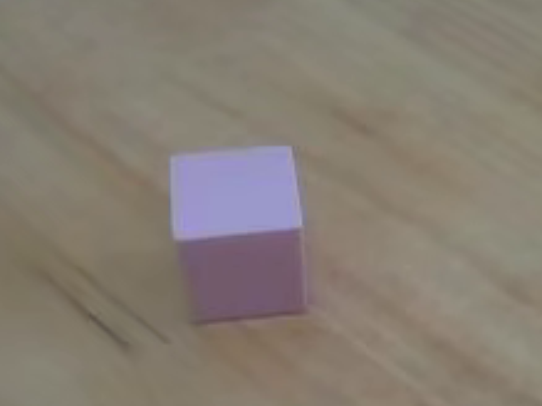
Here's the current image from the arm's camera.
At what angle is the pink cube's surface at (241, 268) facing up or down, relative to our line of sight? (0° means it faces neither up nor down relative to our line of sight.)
Down by 45°.

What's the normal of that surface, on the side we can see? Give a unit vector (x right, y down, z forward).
[0.08, 0.66, -0.75]

